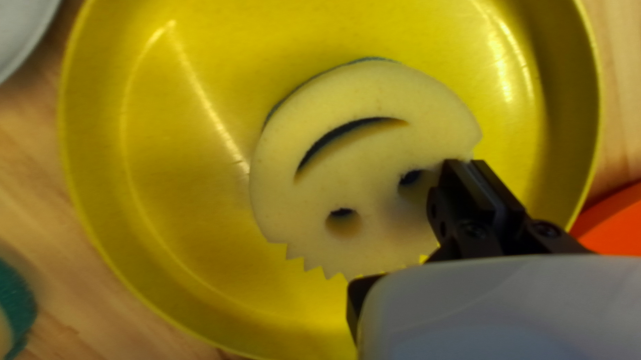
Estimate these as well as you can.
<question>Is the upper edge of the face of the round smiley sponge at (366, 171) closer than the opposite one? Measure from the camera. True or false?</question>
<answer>true</answer>
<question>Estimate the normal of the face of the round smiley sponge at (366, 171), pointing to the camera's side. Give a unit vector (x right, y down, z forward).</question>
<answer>(0.07, 0.45, -0.89)</answer>
